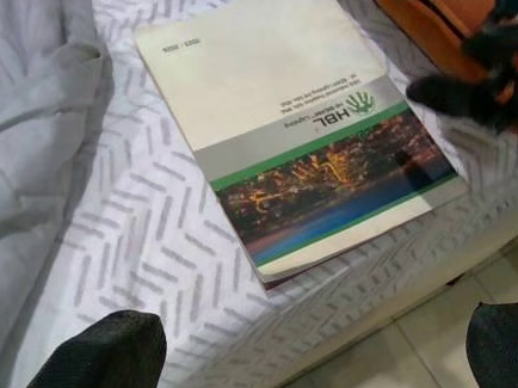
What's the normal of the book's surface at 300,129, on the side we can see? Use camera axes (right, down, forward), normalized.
[0.01, -0.48, -0.88]
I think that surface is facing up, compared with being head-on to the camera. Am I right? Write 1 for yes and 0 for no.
1
